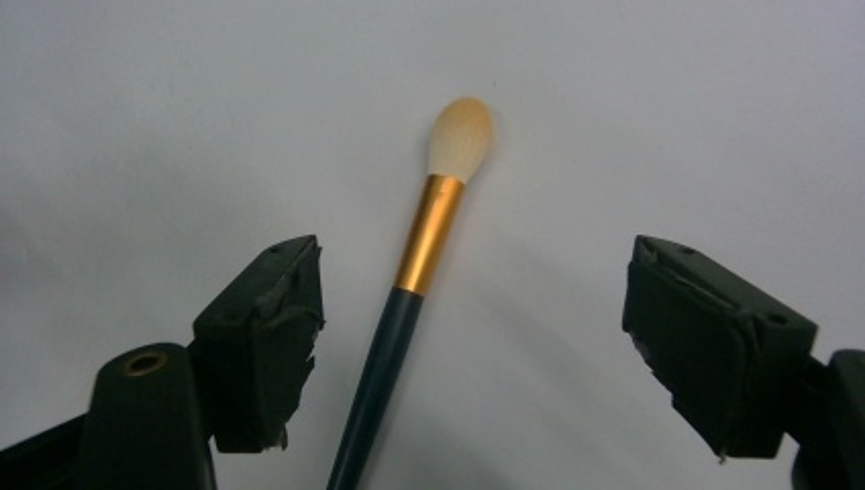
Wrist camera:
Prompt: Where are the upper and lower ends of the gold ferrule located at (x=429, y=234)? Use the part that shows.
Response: (x=447, y=176) and (x=410, y=291)

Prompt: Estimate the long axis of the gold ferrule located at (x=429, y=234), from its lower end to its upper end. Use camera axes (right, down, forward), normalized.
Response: x=0.29, y=-0.92, z=0.27

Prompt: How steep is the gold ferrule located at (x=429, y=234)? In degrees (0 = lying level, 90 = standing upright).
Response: 1°

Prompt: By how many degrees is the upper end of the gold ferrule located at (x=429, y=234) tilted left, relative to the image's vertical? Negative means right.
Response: -18

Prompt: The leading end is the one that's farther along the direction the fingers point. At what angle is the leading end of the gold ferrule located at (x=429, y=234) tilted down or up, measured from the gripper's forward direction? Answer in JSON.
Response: {"direction": "up", "degrees": 56}

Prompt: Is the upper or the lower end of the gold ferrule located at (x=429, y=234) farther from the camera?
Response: upper

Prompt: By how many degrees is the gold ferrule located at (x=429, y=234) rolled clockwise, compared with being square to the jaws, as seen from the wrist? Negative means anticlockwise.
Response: 20

